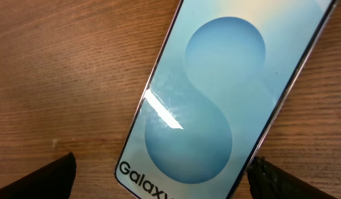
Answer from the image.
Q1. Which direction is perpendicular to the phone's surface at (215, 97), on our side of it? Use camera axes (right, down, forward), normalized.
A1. [-0.28, 0.02, -0.96]

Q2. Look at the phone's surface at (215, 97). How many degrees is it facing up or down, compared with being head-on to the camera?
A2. Down by 1°

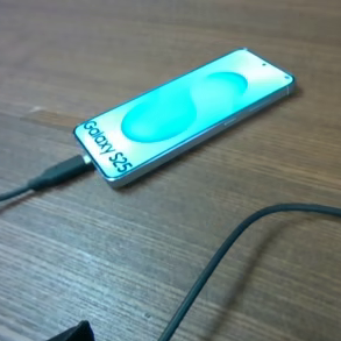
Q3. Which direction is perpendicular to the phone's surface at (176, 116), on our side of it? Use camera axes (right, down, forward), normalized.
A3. [-0.26, -0.70, -0.67]

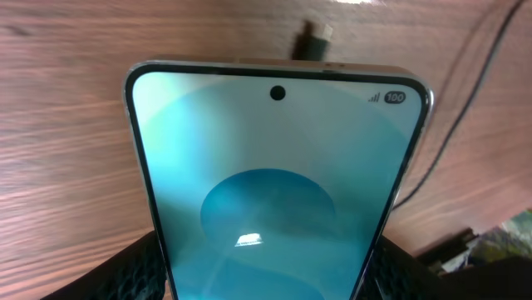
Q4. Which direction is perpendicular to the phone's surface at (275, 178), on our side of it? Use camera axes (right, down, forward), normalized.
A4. [0.00, 0.48, -0.88]

